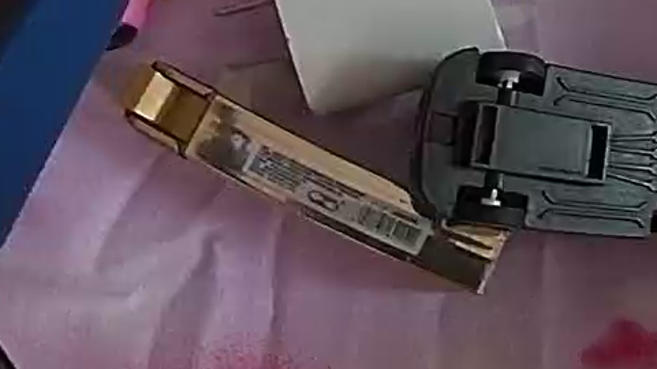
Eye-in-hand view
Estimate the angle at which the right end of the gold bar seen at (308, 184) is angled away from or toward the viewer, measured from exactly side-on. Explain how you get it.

Ends: right (491, 271); left (135, 79)
Axis, left to right (right, down, forward): (0.87, 0.48, -0.10)
Result: toward by 7 deg

